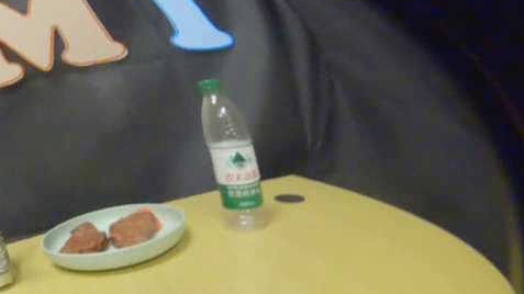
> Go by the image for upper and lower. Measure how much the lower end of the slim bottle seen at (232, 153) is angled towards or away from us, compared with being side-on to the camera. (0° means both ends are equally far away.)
0°.
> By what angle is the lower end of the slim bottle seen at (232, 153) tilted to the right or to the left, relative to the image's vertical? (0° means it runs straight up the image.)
15° to the right.
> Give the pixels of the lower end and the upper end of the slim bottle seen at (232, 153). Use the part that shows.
(246, 230) and (207, 79)
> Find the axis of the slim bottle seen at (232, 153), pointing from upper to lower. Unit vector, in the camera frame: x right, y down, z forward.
x=0.15, y=0.99, z=-0.02
